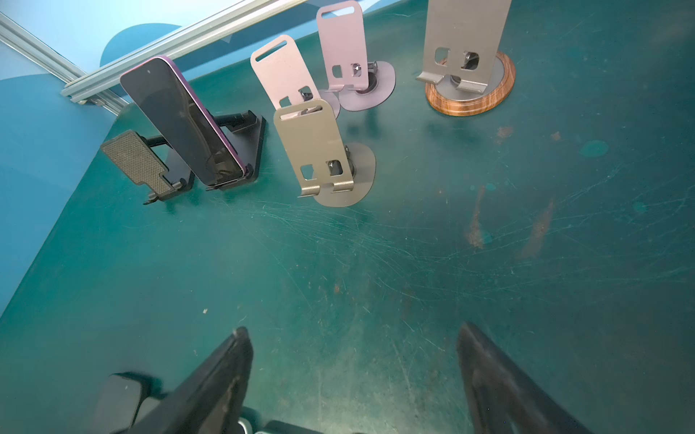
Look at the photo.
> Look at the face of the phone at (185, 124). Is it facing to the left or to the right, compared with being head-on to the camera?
Left.
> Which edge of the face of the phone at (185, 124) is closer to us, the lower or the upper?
Upper.
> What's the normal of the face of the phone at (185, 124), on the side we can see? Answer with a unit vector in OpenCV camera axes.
[-0.11, 0.70, -0.71]
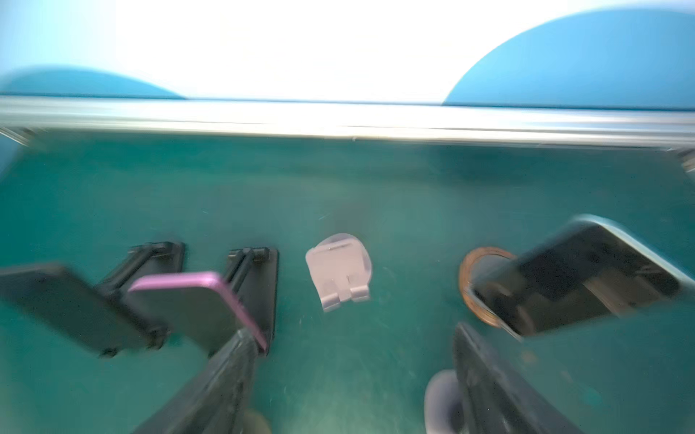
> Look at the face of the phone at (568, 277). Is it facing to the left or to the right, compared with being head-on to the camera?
Left.
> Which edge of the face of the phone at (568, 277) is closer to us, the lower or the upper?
Upper.
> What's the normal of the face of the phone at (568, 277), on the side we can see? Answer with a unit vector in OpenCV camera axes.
[-0.64, 0.54, -0.54]
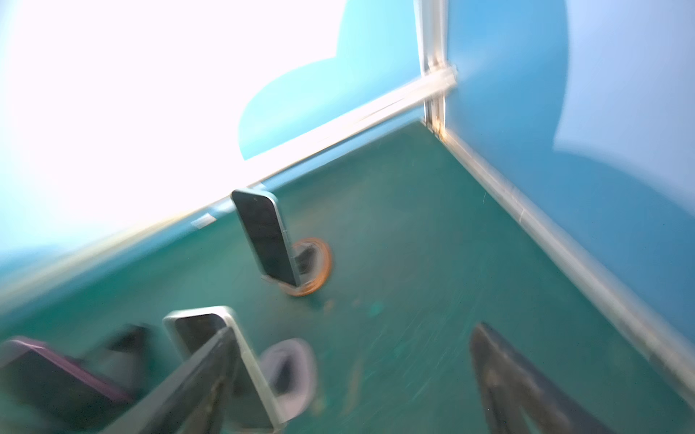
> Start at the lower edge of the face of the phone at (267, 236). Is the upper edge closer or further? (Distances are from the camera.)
Closer.
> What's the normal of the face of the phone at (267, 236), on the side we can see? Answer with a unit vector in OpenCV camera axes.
[-0.39, 0.58, -0.72]
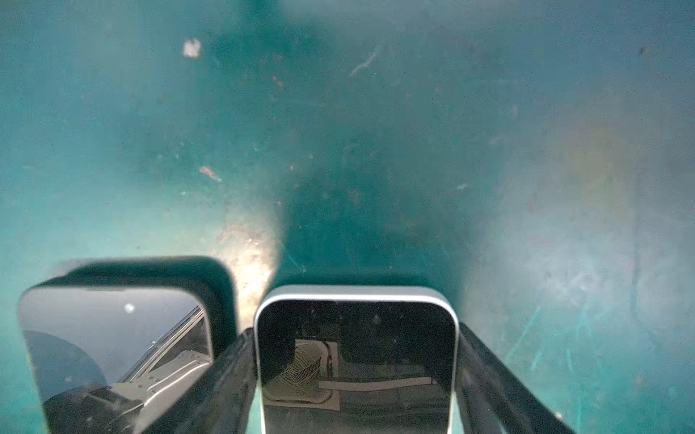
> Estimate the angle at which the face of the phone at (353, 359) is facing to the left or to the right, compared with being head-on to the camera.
Left by 1°.
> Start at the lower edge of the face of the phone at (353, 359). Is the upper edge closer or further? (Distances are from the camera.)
Closer.
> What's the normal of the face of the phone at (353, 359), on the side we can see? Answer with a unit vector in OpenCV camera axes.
[-0.03, 0.22, -0.98]
